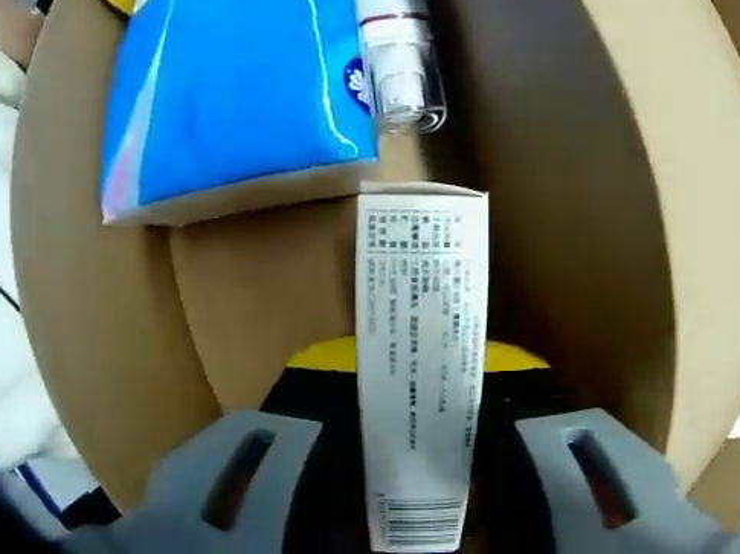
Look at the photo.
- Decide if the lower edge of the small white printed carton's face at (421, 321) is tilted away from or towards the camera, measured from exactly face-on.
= away
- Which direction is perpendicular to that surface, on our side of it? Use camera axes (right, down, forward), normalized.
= (-0.07, 0.13, -0.99)
